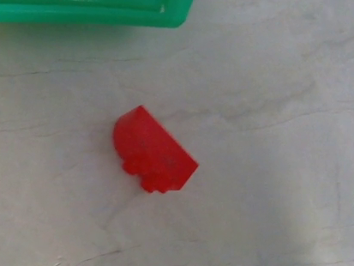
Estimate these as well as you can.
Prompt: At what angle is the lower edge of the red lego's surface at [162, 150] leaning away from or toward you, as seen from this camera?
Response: toward me by 5 degrees

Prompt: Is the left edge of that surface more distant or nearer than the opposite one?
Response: nearer

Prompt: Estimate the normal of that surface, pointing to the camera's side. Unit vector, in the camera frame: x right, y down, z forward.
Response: [0.50, -0.13, -0.86]

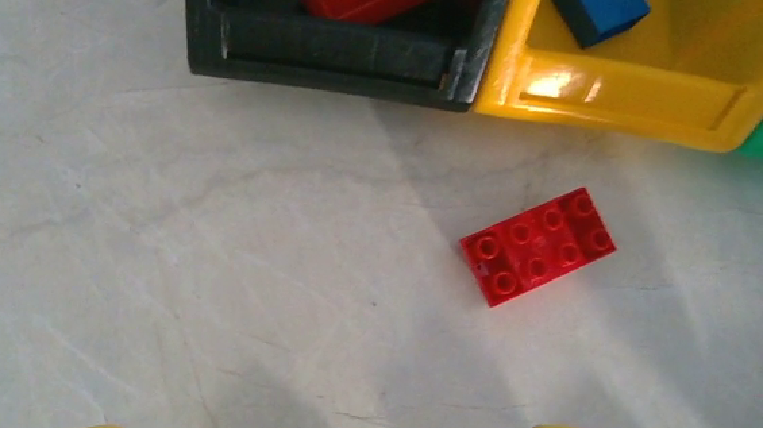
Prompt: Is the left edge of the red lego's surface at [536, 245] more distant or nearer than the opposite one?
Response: nearer

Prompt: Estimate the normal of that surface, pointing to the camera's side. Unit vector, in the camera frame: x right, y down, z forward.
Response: [0.19, -0.25, -0.95]

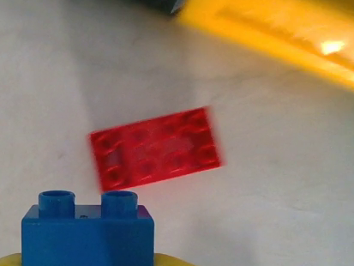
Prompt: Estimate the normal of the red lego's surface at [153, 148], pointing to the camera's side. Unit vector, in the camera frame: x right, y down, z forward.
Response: [0.24, -0.16, -0.96]

